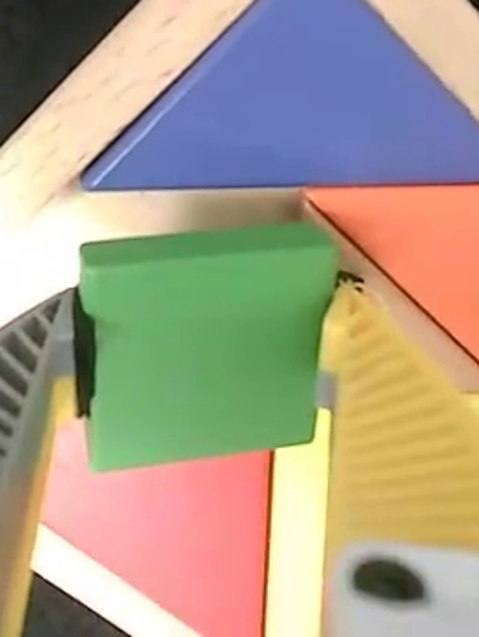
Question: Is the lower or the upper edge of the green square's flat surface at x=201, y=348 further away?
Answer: the lower edge

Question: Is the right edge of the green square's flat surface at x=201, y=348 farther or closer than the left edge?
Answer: farther

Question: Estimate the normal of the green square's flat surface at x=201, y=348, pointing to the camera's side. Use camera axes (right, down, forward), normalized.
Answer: (0.22, 0.51, -0.83)

